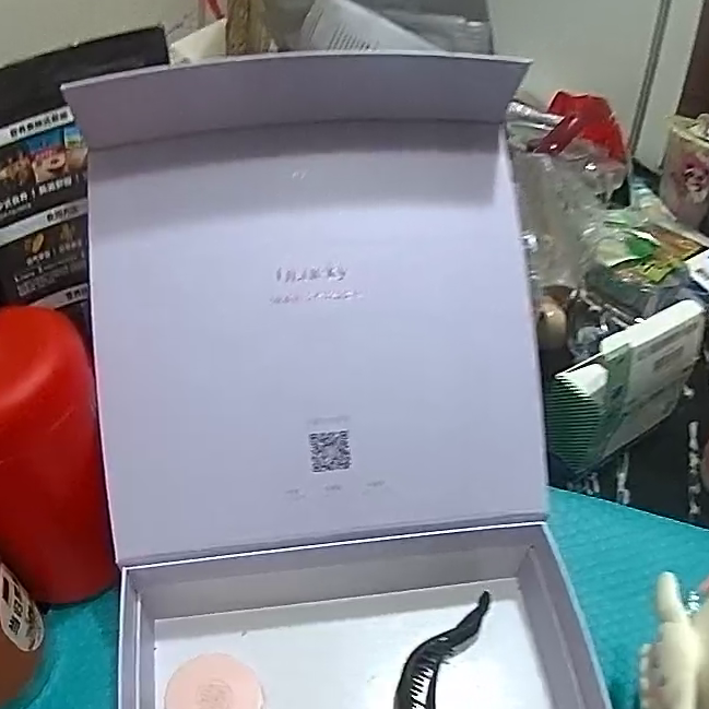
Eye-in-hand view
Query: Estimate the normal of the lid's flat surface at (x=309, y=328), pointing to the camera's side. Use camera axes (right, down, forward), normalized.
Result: x=0.11, y=-0.15, z=-0.98
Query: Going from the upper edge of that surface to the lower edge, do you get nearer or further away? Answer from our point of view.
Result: nearer
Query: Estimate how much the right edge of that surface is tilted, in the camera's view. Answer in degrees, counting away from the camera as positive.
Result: 3
